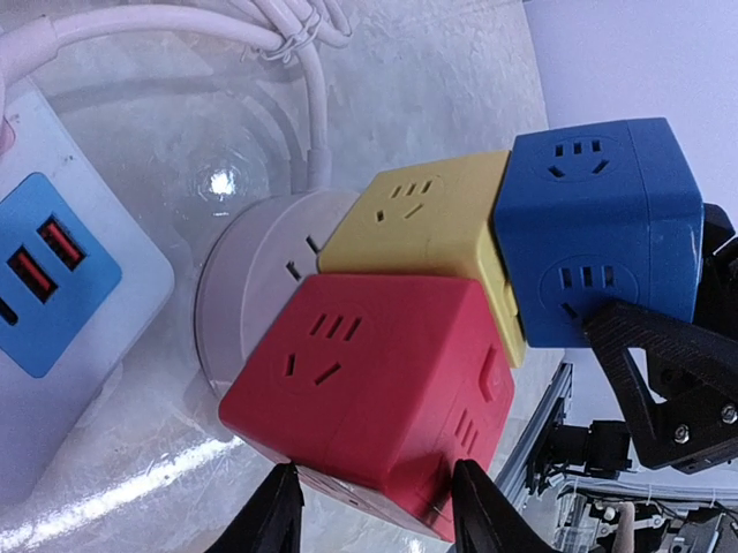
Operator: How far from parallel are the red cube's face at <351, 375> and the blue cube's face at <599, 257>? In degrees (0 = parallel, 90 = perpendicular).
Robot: 82 degrees
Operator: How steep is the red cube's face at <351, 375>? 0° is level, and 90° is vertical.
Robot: 87 degrees
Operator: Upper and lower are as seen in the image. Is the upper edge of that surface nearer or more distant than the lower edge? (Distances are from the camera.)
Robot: More distant
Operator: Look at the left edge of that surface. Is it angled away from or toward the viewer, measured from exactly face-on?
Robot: Away from the viewer
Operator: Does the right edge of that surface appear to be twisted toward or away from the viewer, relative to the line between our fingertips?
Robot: Toward the viewer
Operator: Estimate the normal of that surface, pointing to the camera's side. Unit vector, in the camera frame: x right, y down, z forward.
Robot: (-0.40, -0.69, -0.60)
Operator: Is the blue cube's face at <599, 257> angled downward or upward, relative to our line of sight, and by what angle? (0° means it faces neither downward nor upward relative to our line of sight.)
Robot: Downward by 35 degrees
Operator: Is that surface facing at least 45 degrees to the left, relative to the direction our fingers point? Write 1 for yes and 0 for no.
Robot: 0
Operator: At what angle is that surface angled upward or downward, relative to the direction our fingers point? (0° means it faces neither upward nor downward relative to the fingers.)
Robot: Downward by 16 degrees
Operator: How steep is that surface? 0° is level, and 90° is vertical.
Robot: 85 degrees
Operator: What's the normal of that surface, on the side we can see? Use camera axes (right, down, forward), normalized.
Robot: (-0.40, 0.62, -0.68)
